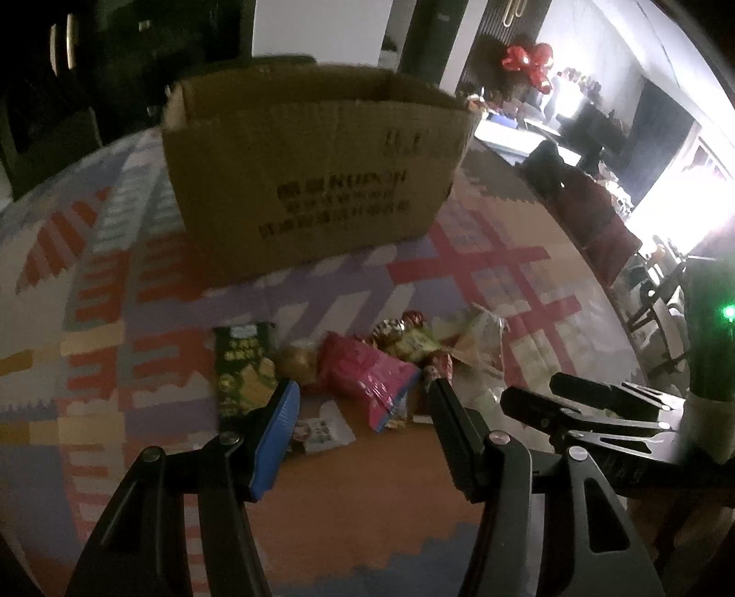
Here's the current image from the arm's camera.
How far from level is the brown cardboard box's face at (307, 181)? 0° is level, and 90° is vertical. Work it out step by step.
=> Normal (right, down, forward): [0.42, 0.81, -0.41]
Up: [0.18, -0.54, -0.82]
Result: 89°
